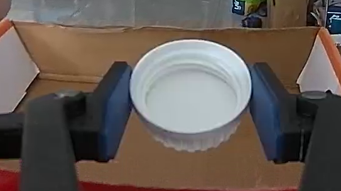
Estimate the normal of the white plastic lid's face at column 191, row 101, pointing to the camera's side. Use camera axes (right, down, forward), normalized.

[0.01, -0.68, -0.73]

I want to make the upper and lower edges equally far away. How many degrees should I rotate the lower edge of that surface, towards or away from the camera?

turn it 42° away from the camera

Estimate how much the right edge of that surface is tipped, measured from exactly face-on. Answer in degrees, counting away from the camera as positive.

3

